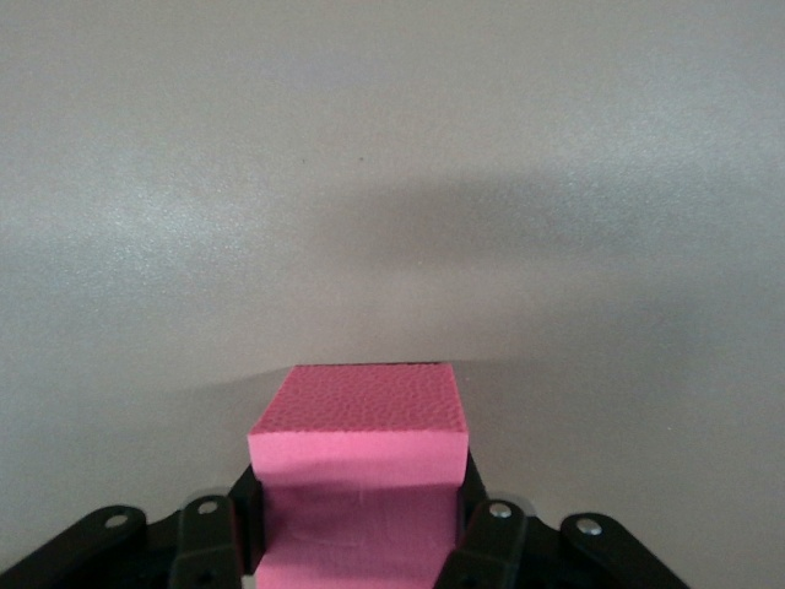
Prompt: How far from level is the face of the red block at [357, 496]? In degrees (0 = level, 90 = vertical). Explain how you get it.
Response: Normal (right, down, forward): [0.01, 0.17, -0.99]
Up: [0.05, 0.15, -0.99]
Result: 2 degrees

